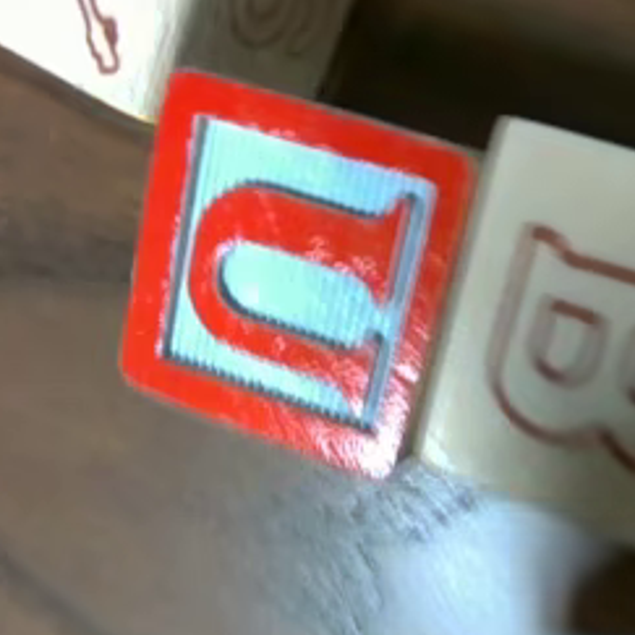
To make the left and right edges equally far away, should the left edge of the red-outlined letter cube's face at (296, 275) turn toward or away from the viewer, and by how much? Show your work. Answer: Normal (right, down, forward): (-0.46, 0.08, -0.88)
Result: Turn it 29 deg toward the viewer
